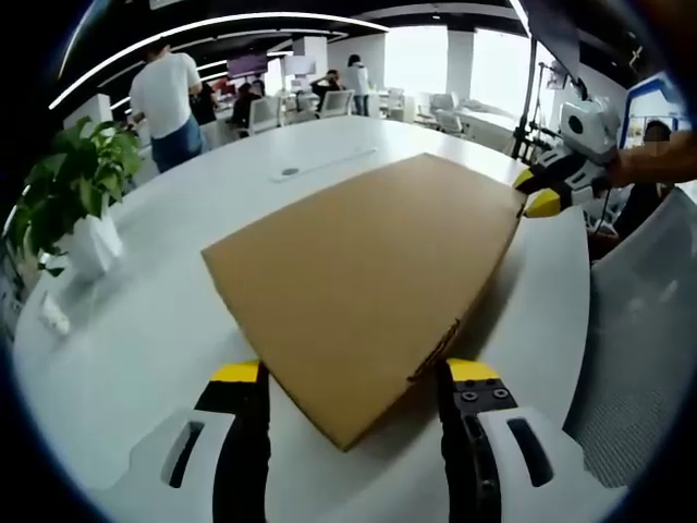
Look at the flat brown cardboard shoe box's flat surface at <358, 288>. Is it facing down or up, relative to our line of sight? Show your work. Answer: Normal (right, down, forward): (-0.02, -0.70, -0.71)
Result: Up
